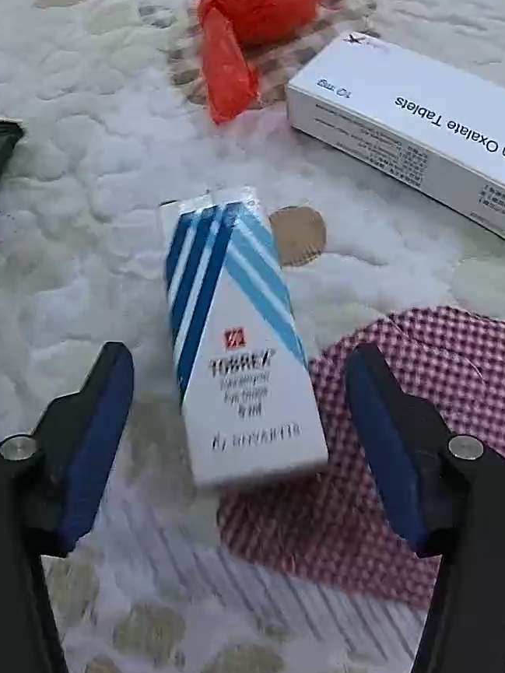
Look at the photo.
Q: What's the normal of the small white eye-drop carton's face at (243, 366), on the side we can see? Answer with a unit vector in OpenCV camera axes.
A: [-0.11, -0.21, -0.97]
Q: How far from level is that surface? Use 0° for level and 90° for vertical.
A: 6°
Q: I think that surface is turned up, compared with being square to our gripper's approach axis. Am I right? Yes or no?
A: Yes
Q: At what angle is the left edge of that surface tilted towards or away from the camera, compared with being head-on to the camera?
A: 7° away
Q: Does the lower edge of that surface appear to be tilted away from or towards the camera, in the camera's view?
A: Towards
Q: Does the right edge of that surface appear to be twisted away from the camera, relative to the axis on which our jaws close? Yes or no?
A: No
